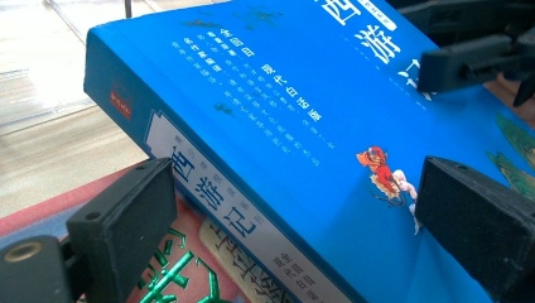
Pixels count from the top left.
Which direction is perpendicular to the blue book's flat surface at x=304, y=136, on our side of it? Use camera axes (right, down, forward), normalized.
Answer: x=0.36, y=-0.50, z=-0.79
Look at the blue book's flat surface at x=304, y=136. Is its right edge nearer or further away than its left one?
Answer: Further away
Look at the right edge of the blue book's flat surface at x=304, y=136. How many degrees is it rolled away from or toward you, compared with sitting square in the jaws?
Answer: 21 deg away
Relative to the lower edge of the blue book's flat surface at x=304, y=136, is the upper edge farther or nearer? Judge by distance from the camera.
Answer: Farther
